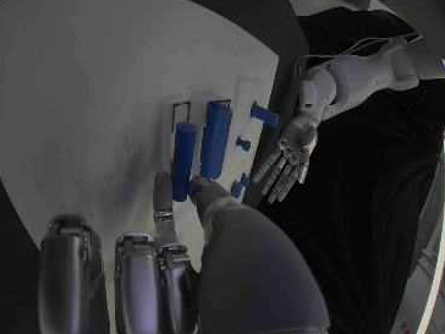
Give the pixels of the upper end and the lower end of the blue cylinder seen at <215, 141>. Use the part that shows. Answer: <222, 104> and <209, 178>
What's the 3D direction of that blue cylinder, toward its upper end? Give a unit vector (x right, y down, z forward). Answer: x=0.24, y=-0.87, z=-0.43
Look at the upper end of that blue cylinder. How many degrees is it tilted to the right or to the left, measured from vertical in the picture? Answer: right by 11°
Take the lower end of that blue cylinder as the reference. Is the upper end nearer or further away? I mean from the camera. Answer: nearer
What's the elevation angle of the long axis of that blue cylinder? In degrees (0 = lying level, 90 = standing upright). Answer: 1°
